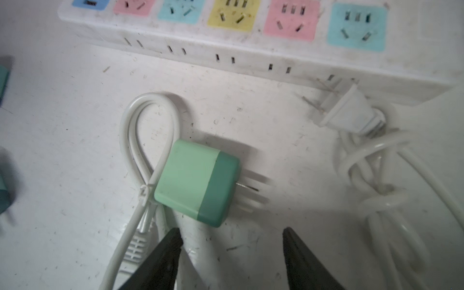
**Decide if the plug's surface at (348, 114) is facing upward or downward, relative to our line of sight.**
down

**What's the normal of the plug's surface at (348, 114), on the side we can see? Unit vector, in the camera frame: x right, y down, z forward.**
[-0.14, 0.42, -0.90]

